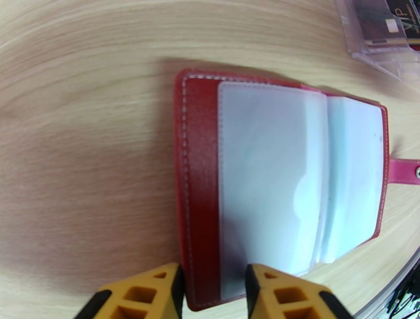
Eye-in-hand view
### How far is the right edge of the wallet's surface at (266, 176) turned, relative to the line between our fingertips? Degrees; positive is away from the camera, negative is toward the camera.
18

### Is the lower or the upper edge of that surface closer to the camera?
upper

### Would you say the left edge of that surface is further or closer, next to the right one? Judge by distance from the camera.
closer

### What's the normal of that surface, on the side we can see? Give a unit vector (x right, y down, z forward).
[0.31, 0.11, -0.94]

